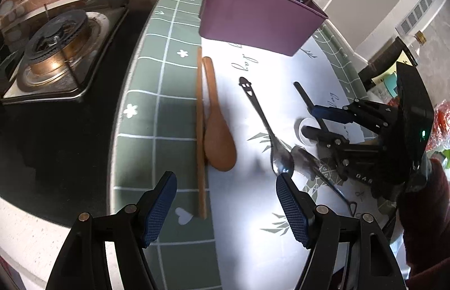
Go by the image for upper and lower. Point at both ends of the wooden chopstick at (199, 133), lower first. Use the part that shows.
(204, 219) and (200, 47)
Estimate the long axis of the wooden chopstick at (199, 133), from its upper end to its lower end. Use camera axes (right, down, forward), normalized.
x=0.08, y=0.94, z=-0.32
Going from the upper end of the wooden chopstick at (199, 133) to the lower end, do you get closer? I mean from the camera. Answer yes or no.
Yes.
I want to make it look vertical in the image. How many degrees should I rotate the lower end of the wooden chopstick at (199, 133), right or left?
Turn it 1° left.
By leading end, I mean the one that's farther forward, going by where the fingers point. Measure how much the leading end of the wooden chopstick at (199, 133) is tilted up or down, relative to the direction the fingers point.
50° up.
